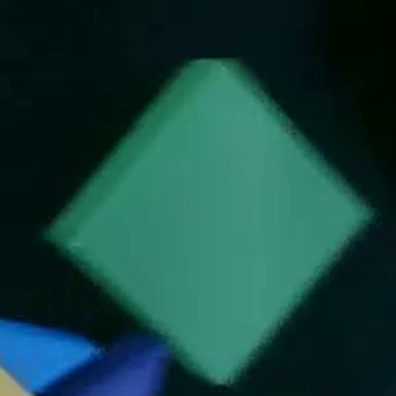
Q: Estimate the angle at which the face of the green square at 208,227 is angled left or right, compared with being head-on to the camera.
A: 35° right.
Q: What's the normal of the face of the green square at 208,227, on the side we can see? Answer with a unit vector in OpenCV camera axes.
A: (0.55, 0.16, -0.82)
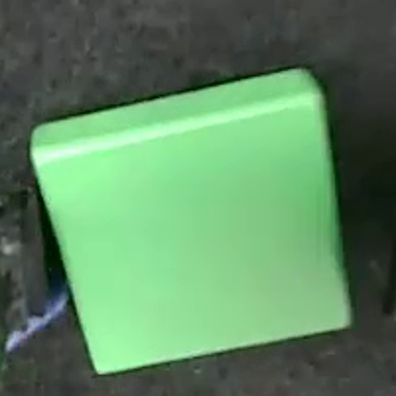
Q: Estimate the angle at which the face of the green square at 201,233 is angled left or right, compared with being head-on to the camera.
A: 8° right.
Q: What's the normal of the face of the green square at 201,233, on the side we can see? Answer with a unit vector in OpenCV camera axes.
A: (0.12, 0.48, -0.87)
